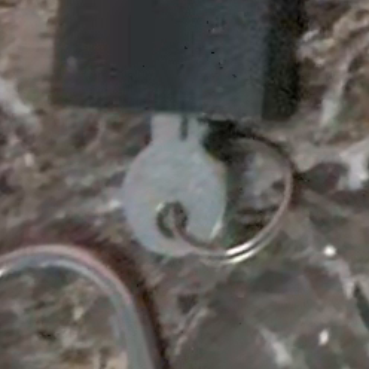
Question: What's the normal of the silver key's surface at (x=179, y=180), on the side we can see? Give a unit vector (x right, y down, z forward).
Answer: (-0.63, 0.06, -0.78)

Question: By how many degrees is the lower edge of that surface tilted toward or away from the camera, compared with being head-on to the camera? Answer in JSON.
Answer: {"direction": "away", "degrees": 4}

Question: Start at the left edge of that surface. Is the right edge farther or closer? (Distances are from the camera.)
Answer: closer

